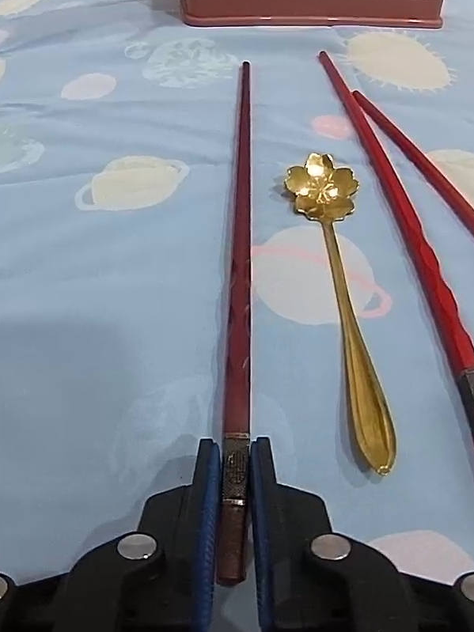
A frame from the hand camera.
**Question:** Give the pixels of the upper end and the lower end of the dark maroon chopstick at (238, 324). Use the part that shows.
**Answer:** (244, 62) and (231, 585)

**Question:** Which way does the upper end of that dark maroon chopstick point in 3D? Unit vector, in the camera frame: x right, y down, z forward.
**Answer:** x=0.02, y=-0.83, z=0.55

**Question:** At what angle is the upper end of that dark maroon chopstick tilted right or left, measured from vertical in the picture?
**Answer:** Right by 1 degree.

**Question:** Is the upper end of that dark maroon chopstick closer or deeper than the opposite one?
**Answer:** Deeper.

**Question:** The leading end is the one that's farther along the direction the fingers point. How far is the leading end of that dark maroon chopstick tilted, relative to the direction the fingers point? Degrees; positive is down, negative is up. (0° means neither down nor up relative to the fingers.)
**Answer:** -42

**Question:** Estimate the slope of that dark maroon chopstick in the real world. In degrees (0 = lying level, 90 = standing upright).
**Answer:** 1 degree.

